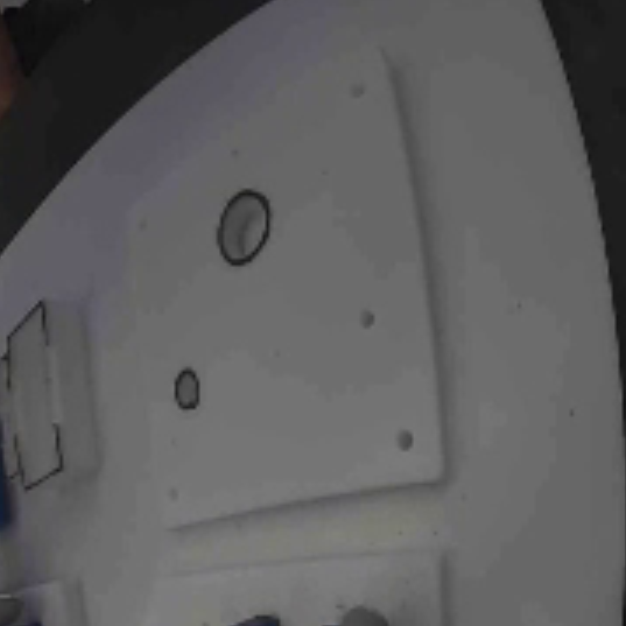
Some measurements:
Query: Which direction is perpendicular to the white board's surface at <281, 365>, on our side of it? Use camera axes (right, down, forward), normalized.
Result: x=-0.47, y=-0.25, z=-0.85
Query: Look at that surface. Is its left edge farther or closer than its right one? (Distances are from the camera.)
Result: Farther.
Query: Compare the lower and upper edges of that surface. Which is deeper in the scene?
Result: The upper edge.
